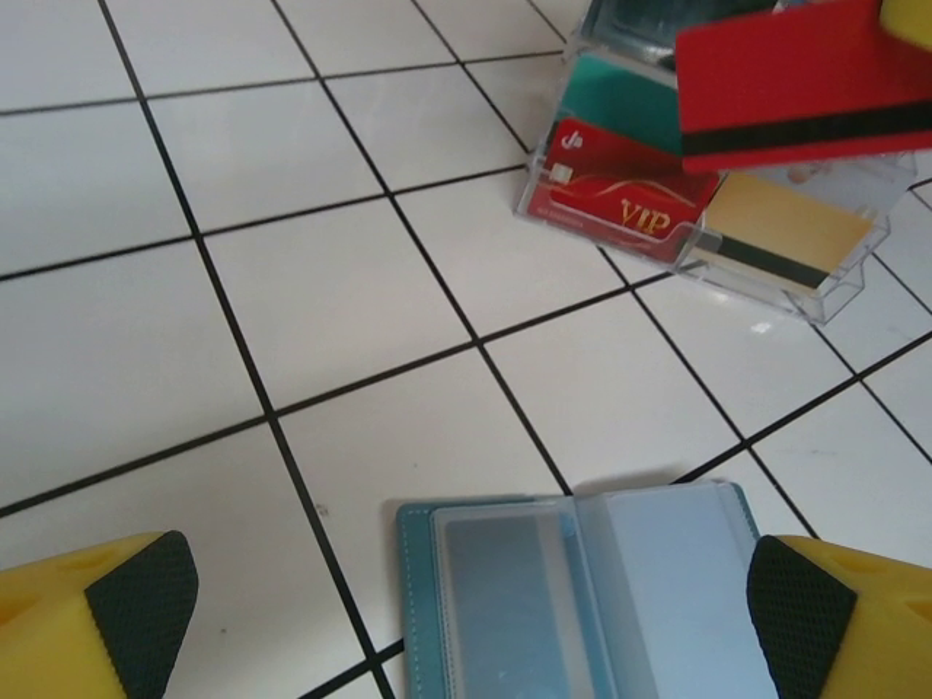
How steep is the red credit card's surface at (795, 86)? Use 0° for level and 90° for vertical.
64 degrees

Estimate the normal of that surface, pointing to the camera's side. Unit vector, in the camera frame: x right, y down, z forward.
(-0.46, 0.28, -0.84)

